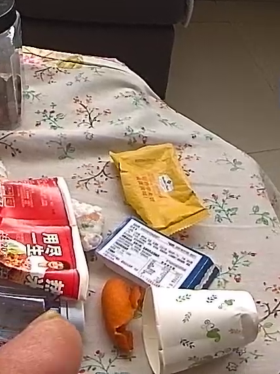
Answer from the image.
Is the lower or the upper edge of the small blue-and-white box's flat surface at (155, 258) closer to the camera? Lower
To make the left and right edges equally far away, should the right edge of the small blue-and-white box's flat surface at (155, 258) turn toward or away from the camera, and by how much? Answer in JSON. {"turn": "toward", "degrees": 8}
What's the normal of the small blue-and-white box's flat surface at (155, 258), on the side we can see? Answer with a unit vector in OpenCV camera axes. [0.09, -0.62, -0.78]
